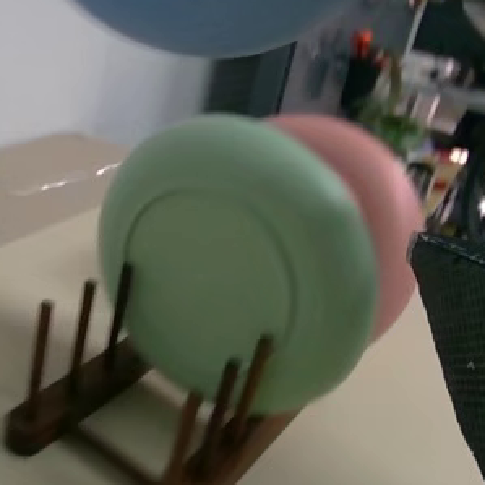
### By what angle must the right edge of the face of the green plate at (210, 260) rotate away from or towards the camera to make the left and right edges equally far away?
turn it away from the camera by 31°

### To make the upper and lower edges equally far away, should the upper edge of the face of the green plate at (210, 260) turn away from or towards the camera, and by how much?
turn it away from the camera by 18°

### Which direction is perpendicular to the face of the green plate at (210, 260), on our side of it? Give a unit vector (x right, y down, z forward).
(-0.46, 0.24, -0.85)

